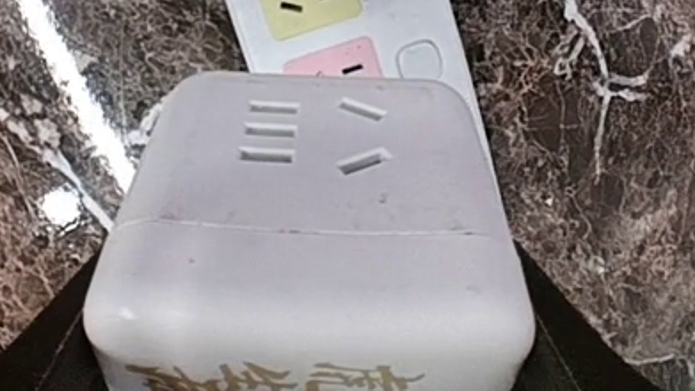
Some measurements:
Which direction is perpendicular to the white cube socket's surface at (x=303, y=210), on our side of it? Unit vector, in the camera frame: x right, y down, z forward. [0.07, -0.72, -0.69]
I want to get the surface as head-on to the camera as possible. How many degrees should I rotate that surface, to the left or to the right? turn it 3° left
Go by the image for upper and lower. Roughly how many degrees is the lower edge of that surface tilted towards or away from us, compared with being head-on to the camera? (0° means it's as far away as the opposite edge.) 45° towards
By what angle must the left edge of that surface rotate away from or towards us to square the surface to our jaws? turn it 3° away from us
